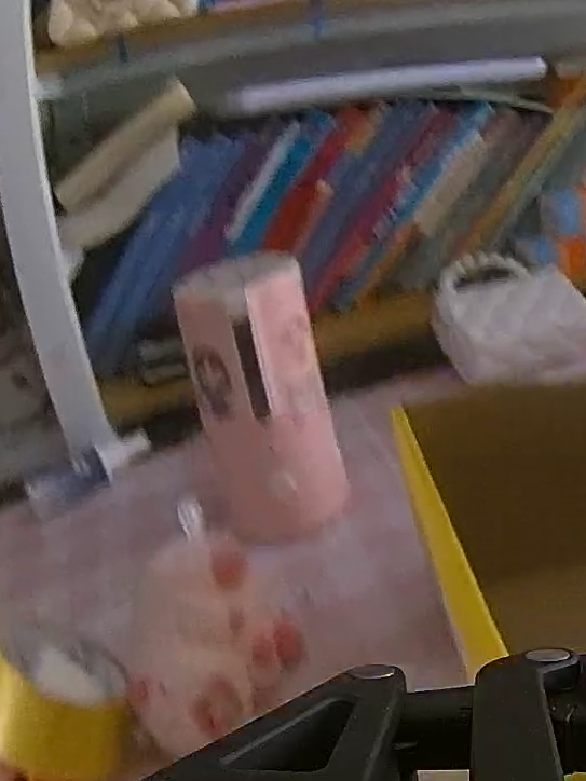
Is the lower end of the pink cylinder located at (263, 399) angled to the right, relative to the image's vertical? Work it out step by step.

Ends: lower (302, 537); upper (234, 258)
Result: Yes

